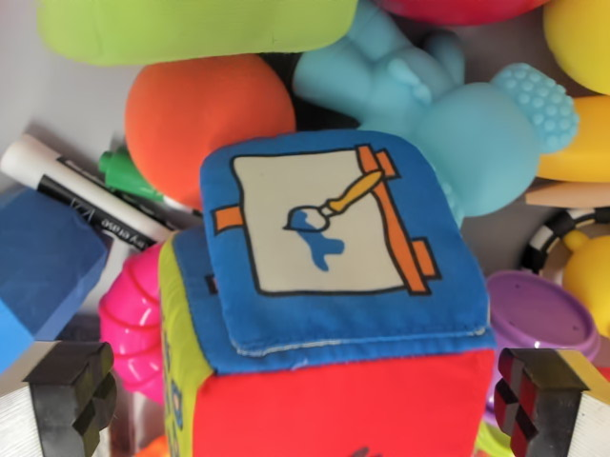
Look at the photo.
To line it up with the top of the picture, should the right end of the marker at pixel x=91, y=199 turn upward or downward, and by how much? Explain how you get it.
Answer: Ends: right x=165, y=243; left x=8, y=148
Result: turn it upward by 31 degrees
